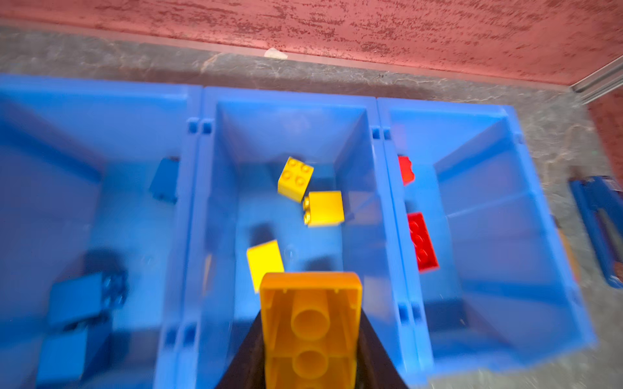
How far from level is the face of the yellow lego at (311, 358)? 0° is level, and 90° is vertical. 26 deg
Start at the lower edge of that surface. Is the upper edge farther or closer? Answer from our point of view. closer
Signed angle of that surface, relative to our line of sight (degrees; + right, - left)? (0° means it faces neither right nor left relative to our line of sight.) 2
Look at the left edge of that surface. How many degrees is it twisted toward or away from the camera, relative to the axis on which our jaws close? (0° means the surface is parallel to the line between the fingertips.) 0 deg
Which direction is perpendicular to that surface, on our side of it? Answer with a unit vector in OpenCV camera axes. (0.03, 0.14, -0.99)
